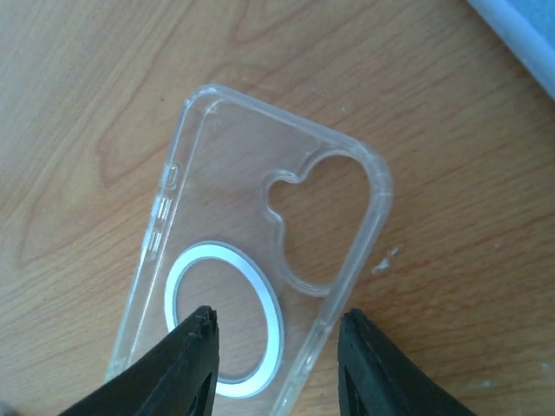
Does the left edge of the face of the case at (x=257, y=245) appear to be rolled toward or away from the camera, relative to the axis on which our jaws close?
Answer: Away.
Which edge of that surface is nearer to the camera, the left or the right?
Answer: Right.
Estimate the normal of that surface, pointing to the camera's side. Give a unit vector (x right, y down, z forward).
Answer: (-0.52, 0.04, -0.85)
